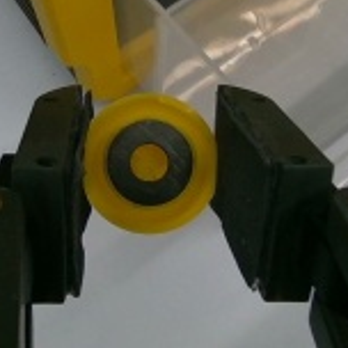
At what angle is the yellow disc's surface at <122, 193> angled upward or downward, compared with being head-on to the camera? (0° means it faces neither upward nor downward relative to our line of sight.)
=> 6° down.
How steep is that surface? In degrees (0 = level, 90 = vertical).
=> 22°.
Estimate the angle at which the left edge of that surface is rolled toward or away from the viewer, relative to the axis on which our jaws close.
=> 5° away.
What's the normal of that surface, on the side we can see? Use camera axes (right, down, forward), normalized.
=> x=0.03, y=0.06, z=-1.00
